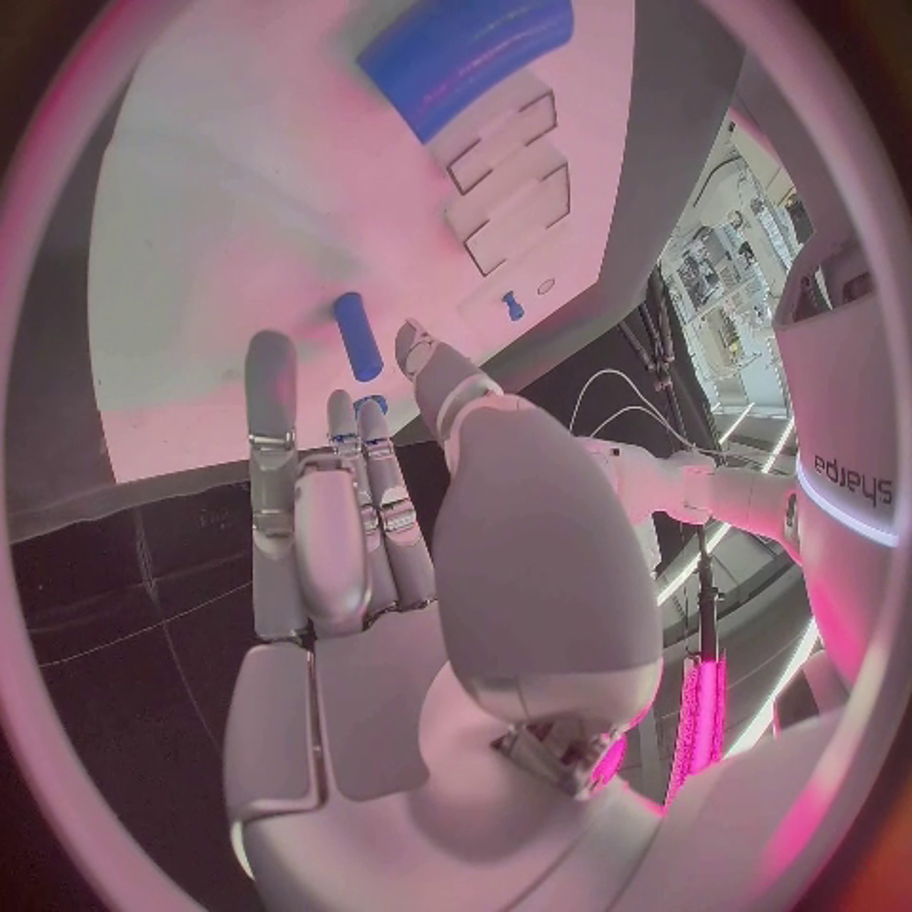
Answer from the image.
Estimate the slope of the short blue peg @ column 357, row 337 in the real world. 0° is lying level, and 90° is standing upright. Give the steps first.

Ends: lower column 372, row 379; upper column 344, row 293
Axis, upper to lower (right, down, forward): [0.44, 0.89, -0.11]
Up: [0.44, 0.90, -0.06]
Result: 87°

